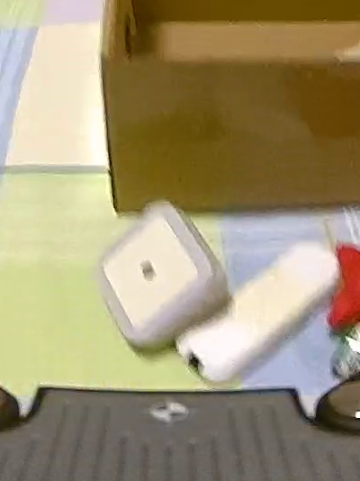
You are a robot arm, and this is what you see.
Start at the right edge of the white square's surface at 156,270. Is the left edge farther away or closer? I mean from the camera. farther away
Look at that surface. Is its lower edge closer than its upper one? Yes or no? yes
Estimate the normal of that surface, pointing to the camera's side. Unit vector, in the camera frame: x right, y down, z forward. (-0.55, -0.26, -0.79)
